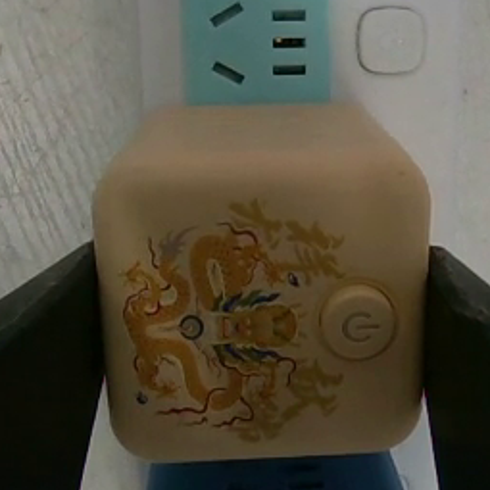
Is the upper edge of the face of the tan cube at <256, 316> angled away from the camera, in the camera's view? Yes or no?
no

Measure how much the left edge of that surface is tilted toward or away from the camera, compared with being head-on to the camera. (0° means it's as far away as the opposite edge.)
toward by 2°

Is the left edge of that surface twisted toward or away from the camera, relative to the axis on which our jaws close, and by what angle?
toward by 5°

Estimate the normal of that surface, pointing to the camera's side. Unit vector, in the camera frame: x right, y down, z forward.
(0.01, 0.33, -0.94)

